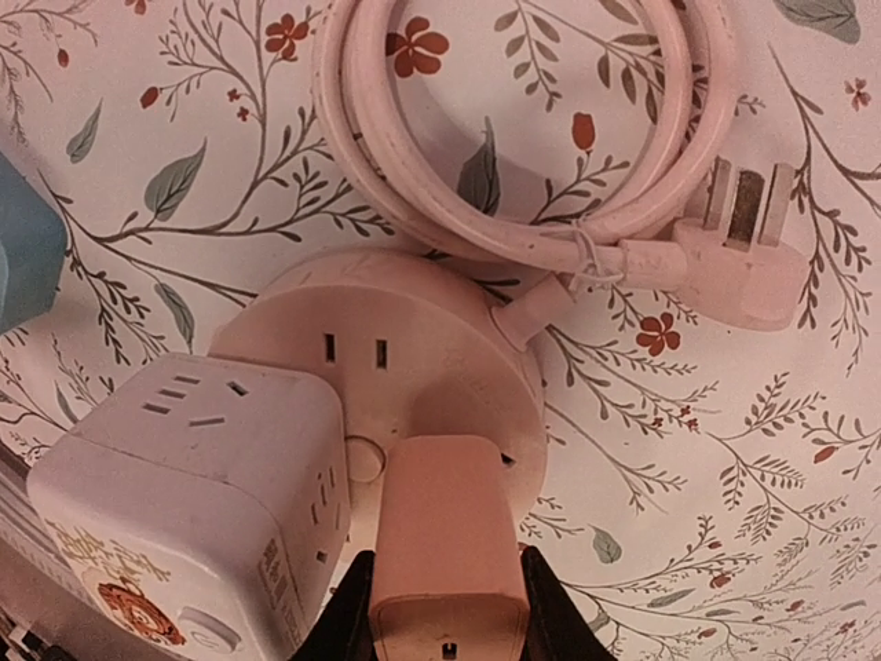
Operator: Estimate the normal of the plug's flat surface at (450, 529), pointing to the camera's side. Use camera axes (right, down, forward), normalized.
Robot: x=0.01, y=-0.90, z=-0.44
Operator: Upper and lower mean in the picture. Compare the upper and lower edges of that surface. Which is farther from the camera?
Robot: Upper
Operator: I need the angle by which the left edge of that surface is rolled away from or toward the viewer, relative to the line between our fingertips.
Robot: 2° toward
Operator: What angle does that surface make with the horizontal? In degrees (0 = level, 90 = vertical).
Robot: 88°
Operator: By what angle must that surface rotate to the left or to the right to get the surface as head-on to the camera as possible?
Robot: Turn it 2° left
